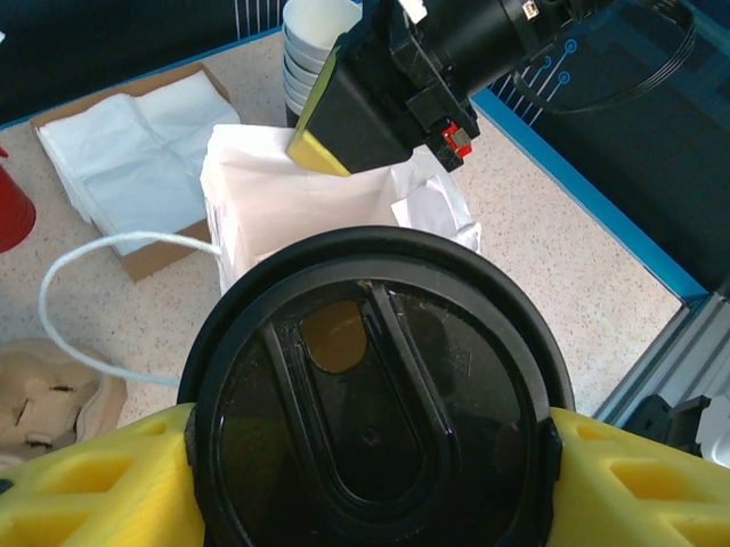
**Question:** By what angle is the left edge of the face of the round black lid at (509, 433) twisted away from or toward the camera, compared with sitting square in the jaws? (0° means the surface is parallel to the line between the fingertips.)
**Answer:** 2 degrees toward

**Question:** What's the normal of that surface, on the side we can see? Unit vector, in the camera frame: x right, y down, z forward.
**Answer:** x=0.01, y=-0.12, z=-0.99

